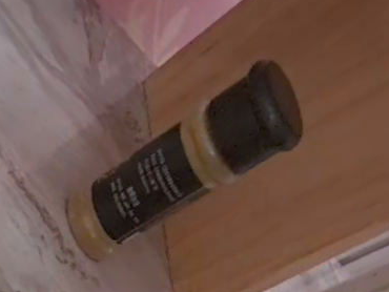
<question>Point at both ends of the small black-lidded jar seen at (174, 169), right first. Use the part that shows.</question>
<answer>(293, 90) and (74, 236)</answer>
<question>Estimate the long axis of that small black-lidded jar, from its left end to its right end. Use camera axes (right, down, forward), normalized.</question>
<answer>(0.83, -0.47, -0.29)</answer>
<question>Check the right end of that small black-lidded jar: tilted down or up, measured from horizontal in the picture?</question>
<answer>Up</answer>
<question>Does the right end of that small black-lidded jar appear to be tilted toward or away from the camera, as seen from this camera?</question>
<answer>Toward the camera</answer>
